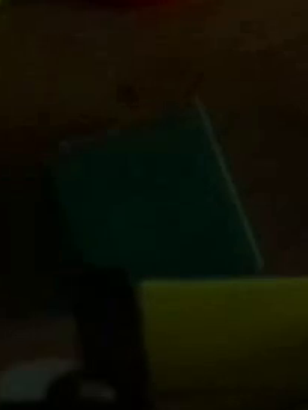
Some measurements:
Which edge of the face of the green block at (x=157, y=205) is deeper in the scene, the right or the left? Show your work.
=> Normal (right, down, forward): [0.18, -0.04, -0.98]
Result: The right edge.
